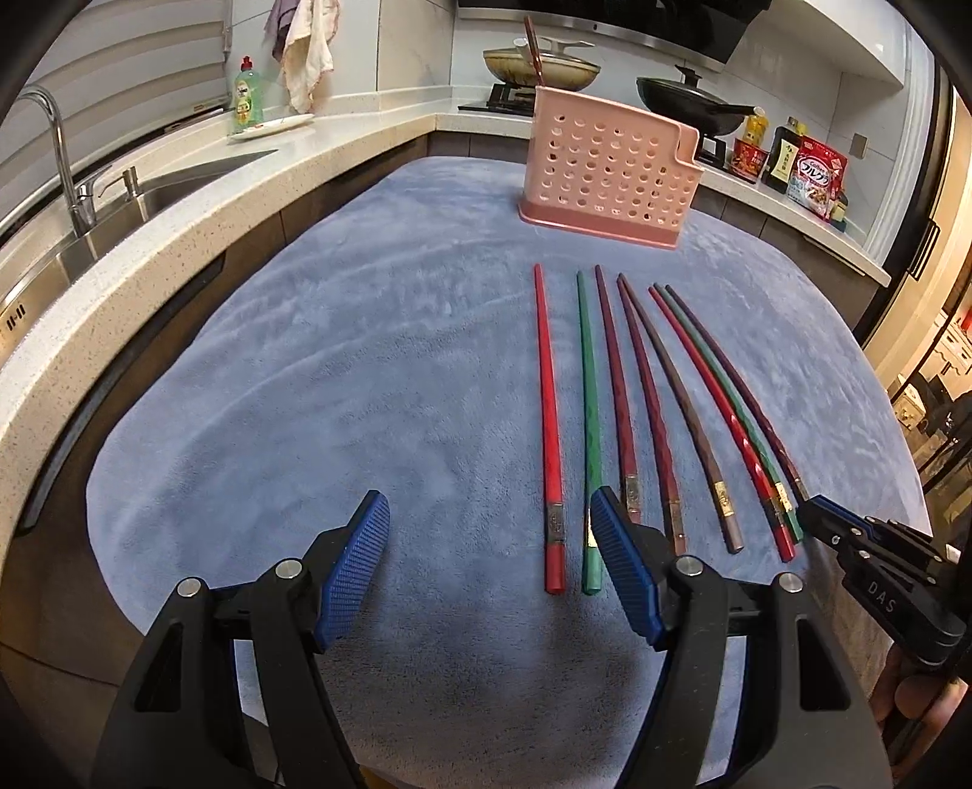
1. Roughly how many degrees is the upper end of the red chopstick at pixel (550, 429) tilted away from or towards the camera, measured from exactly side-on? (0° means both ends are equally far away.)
44° away
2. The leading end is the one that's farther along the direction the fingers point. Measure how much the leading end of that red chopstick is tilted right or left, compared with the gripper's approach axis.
4° right
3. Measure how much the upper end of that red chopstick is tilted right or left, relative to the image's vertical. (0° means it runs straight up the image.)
3° left
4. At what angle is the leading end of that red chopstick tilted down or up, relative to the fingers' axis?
34° up
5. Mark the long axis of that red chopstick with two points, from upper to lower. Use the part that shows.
(537, 263) and (555, 594)
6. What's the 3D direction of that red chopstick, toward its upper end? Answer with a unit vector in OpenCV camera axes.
(0.06, -0.76, 0.65)
